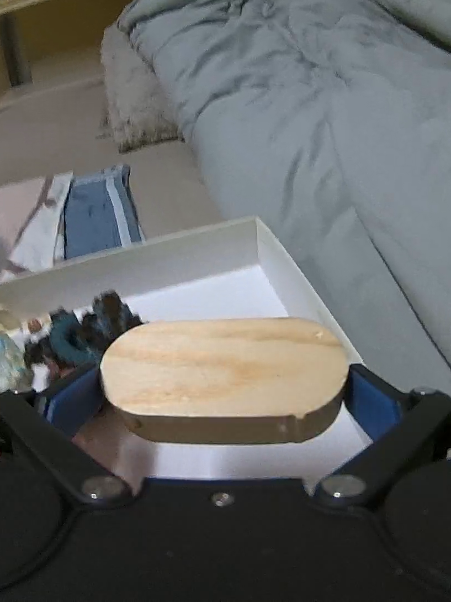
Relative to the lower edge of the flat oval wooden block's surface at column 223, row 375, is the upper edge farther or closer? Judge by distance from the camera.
farther
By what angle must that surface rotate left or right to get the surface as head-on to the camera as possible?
turn it 7 degrees right
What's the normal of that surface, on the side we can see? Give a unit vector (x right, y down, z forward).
x=-0.09, y=-0.74, z=-0.67
